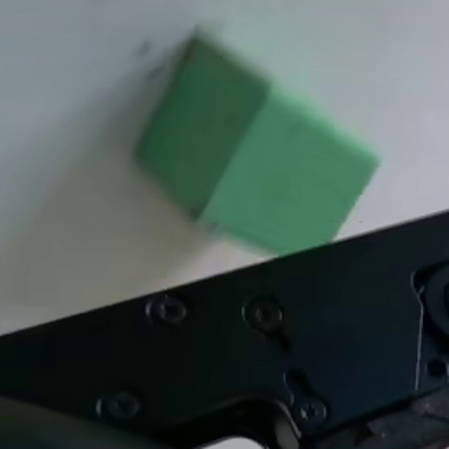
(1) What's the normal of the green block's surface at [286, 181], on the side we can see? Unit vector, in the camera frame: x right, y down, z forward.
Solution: (0.42, 0.40, -0.81)
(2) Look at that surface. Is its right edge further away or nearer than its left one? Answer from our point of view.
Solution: Further away
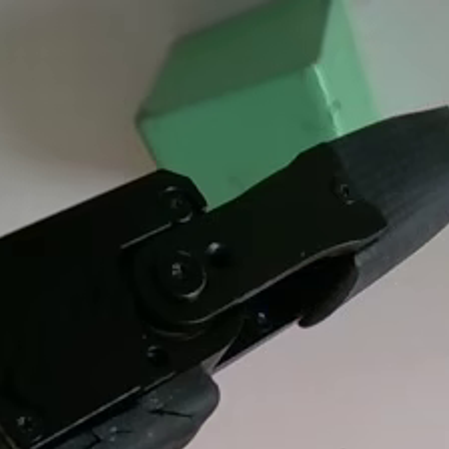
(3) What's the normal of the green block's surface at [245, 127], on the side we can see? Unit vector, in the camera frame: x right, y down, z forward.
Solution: (-0.15, 0.50, -0.86)
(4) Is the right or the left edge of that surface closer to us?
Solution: The right edge
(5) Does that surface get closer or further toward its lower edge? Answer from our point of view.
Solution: Further
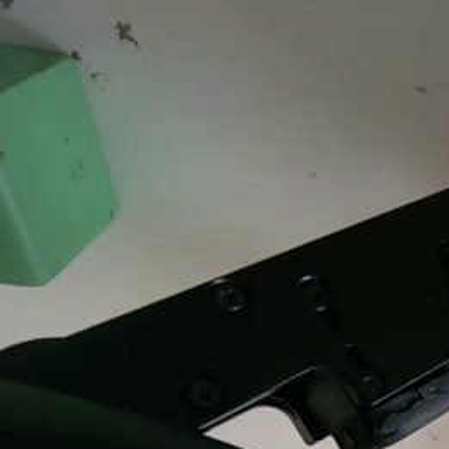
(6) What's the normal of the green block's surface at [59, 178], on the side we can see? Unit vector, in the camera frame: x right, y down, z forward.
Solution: (0.94, 0.07, -0.32)
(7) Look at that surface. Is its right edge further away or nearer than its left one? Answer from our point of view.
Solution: Further away
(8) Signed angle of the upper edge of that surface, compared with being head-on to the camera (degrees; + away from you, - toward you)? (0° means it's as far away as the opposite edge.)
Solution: -5
